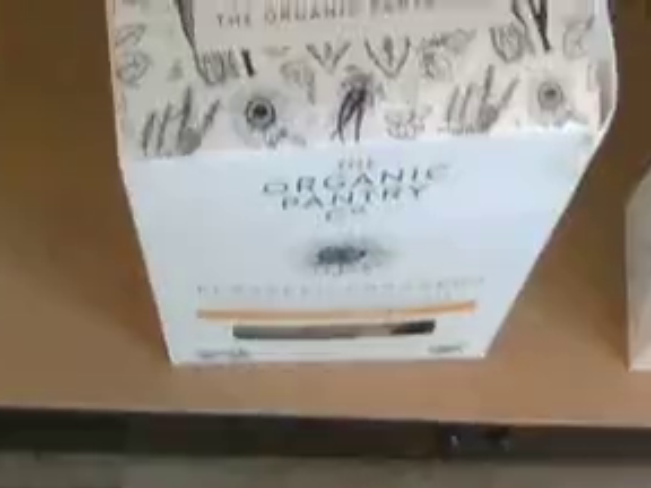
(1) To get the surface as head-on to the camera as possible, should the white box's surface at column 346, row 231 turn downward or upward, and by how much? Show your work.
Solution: Normal (right, down, forward): [0.07, 0.93, -0.37]
Result: turn it 68 degrees upward
